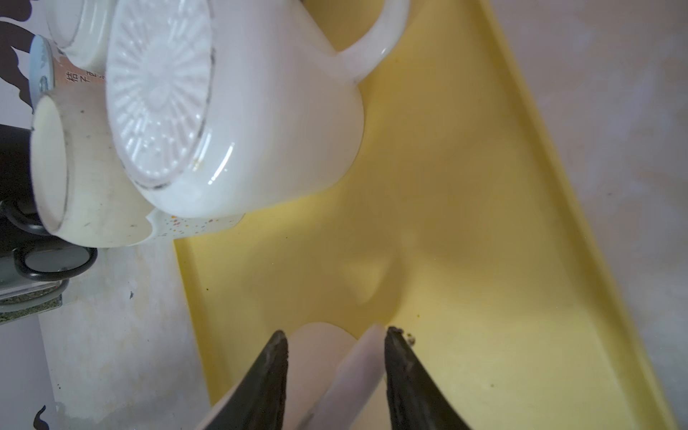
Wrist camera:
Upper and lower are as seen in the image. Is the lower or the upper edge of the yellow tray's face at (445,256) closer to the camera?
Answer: Upper.
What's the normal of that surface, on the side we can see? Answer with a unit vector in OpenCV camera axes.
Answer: x=-0.47, y=0.11, z=-0.88
